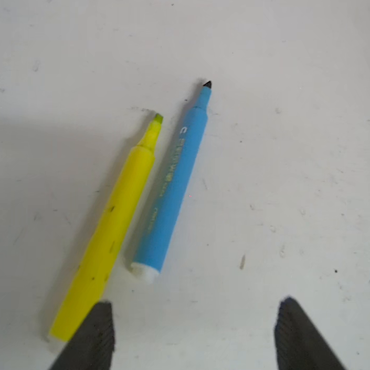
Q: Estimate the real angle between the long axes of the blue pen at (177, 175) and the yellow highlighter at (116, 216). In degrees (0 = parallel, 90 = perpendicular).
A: 2 degrees.
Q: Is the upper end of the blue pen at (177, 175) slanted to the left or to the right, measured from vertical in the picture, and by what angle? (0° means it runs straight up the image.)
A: Right by 18 degrees.
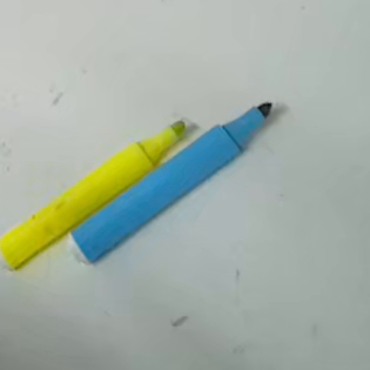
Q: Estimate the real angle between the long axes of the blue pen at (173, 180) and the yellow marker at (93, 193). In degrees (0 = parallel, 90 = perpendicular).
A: 3 degrees.
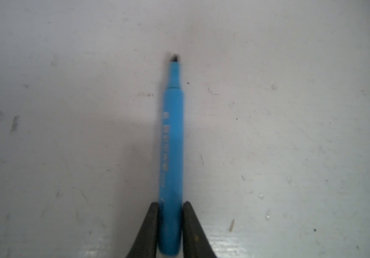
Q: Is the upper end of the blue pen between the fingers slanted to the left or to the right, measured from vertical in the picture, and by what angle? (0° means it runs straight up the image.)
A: Right by 1 degree.
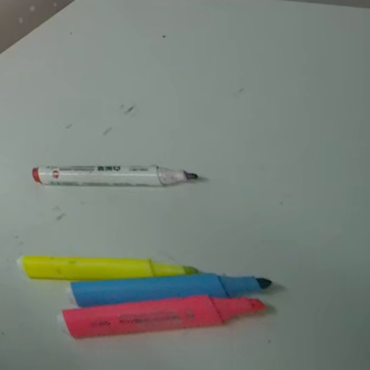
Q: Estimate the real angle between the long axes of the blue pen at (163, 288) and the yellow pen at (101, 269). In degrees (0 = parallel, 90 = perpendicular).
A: 9 degrees.
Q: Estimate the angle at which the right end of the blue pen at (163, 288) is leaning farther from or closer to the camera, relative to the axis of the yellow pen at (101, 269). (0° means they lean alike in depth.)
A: Farther by 8 degrees.
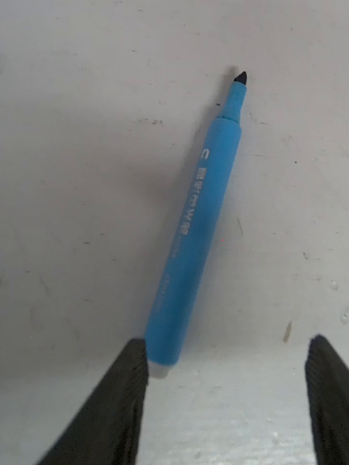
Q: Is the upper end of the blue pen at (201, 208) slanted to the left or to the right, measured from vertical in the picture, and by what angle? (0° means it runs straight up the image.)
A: Right by 17 degrees.
